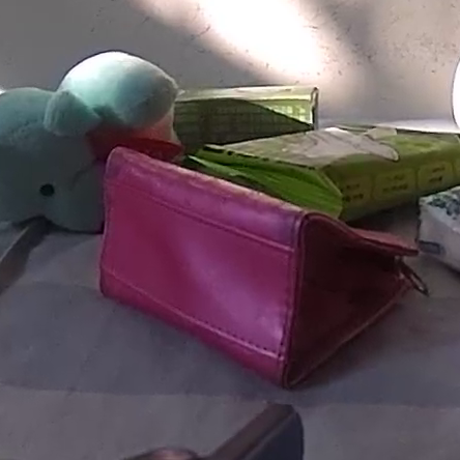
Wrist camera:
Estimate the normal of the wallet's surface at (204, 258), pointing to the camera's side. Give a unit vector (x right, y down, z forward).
(-0.74, 0.04, -0.67)
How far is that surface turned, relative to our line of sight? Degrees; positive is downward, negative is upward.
6
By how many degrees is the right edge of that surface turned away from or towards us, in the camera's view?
50 degrees towards.
